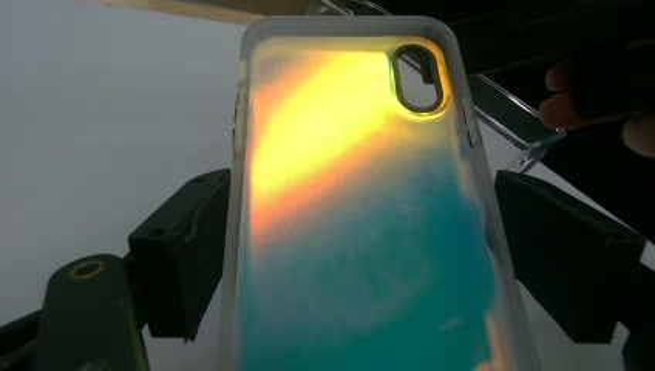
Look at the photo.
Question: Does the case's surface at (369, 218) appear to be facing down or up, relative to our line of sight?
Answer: up

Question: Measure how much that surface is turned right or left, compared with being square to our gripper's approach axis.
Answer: 1 degree right

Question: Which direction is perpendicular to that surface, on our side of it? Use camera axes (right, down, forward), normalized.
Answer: [0.01, -0.34, -0.94]

